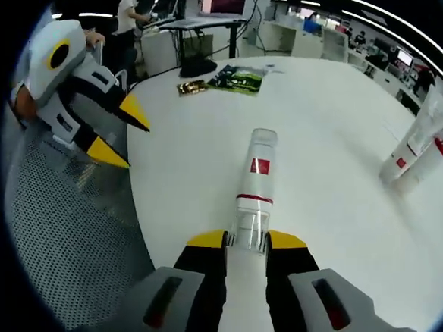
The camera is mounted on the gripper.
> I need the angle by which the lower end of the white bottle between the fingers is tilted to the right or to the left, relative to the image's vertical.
left by 8°
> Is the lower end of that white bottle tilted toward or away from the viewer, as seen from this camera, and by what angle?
toward by 32°
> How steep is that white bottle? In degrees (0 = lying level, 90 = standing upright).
0°
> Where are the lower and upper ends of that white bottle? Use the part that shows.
(247, 250) and (263, 128)
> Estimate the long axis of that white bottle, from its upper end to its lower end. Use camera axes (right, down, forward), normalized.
[-0.24, 0.80, -0.55]
